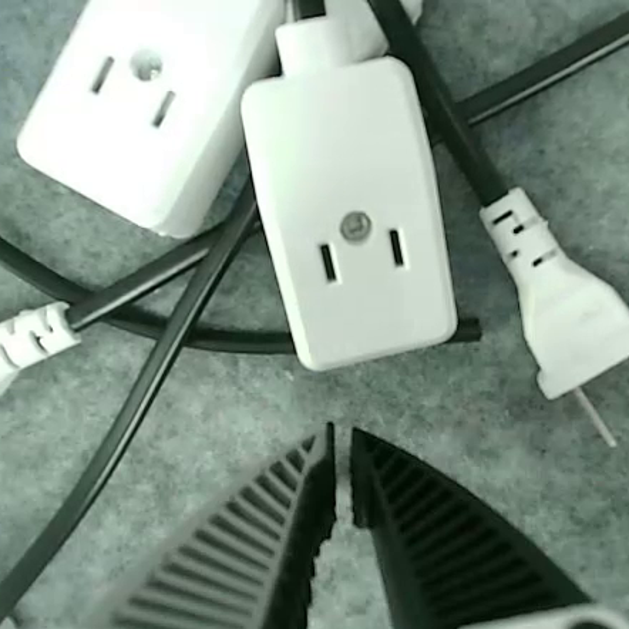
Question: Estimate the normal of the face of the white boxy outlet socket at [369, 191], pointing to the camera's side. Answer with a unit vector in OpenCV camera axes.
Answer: (0.02, 0.25, -0.97)

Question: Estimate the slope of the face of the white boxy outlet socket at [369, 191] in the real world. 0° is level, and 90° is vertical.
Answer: 15°

